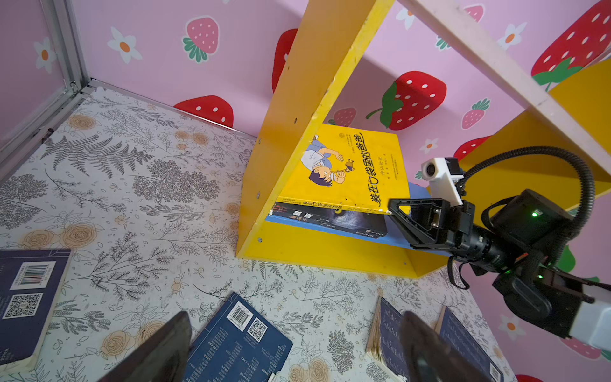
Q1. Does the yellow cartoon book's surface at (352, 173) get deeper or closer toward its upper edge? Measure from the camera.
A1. Deeper

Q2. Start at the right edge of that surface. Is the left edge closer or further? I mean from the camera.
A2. Closer

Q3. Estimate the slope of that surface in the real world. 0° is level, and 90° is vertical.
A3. 22 deg

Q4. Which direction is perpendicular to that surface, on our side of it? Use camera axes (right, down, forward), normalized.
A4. (0.16, -0.49, -0.86)

